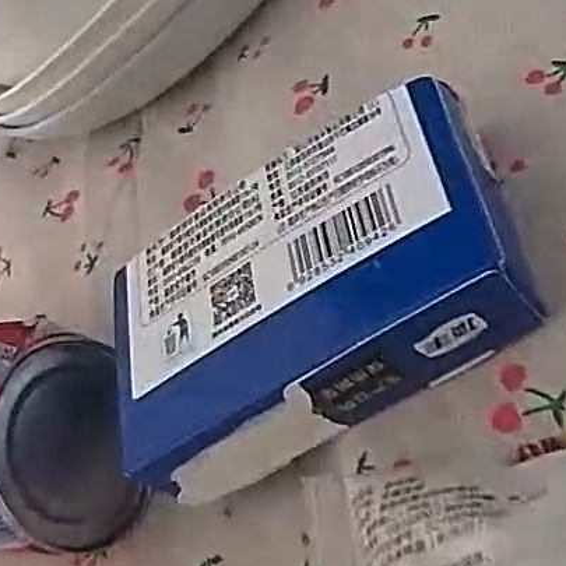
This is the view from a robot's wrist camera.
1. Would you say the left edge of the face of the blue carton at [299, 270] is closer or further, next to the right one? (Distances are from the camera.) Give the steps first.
Normal (right, down, forward): [-0.57, -0.45, -0.69]
Result: further
